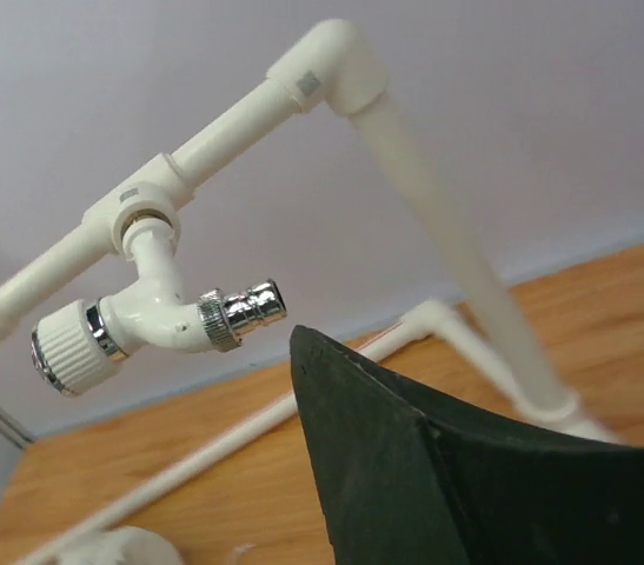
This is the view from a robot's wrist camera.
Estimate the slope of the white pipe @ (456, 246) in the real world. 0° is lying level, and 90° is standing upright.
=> 86°
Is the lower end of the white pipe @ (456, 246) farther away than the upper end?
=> Yes
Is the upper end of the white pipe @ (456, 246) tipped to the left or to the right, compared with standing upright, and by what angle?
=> To the left by 2°
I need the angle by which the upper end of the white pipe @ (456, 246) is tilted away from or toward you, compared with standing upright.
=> Toward me by 4°
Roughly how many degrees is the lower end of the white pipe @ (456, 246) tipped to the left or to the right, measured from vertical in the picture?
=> To the right by 32°
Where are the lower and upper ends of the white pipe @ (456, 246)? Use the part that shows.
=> (559, 409) and (366, 105)
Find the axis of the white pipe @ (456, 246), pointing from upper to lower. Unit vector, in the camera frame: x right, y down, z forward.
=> (0.50, 0.65, 0.57)
